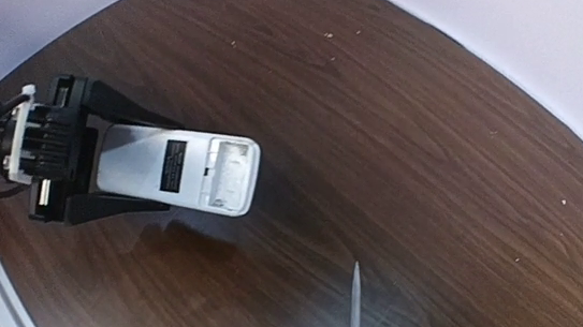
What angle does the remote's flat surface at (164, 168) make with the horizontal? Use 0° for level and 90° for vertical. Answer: 29°
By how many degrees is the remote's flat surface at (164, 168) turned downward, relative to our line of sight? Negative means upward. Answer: -6
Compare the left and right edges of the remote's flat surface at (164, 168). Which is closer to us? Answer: the right edge
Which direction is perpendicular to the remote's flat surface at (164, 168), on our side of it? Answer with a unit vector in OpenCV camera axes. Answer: (-0.12, -0.11, -0.99)
